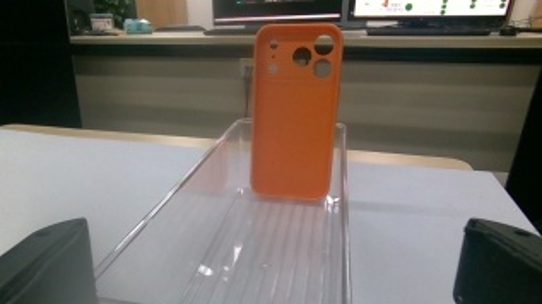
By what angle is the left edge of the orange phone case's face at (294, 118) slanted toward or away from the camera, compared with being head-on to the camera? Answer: 4° away
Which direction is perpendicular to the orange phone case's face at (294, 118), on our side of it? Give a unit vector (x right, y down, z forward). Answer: [-0.13, 0.11, -0.99]
